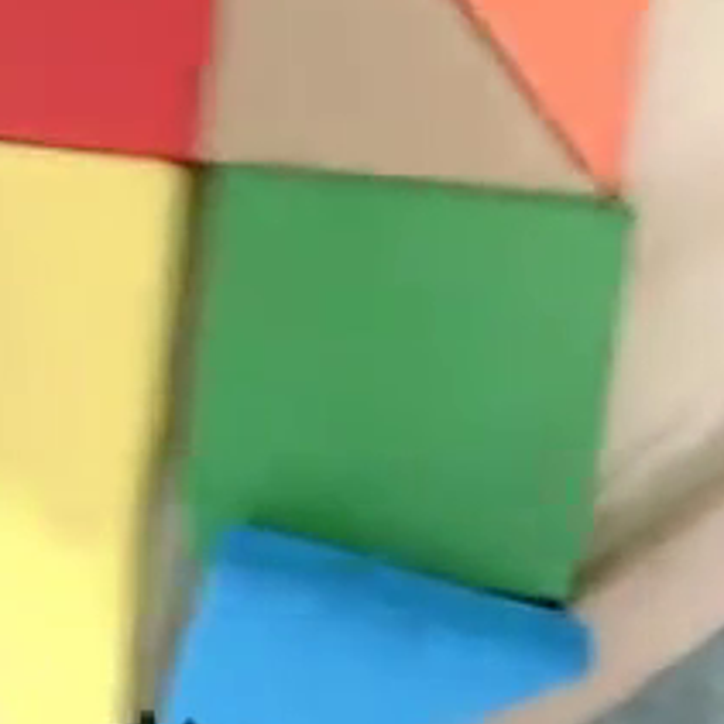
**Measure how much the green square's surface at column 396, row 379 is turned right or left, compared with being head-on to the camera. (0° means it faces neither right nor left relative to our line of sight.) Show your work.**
Normal (right, down, forward): [-0.09, 0.13, -0.99]
Result: left by 4 deg

